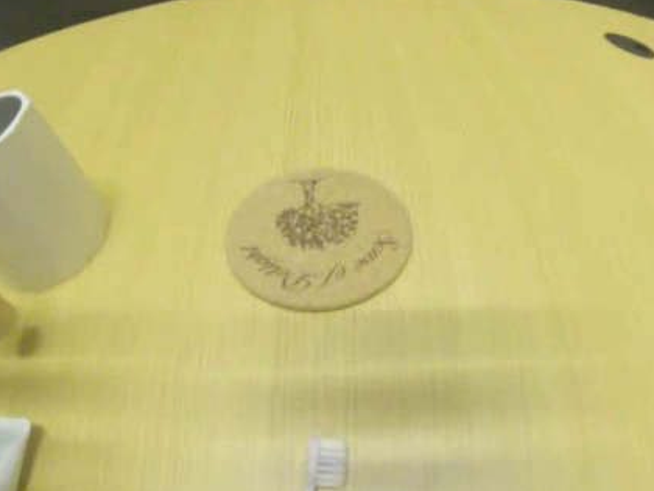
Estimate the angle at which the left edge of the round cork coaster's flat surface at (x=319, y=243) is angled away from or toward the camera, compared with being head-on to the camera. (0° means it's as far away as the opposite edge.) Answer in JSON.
{"direction": "away", "degrees": 6}
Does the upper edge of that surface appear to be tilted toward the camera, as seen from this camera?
No.
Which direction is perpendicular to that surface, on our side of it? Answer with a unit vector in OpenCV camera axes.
x=-0.07, y=-0.58, z=-0.81
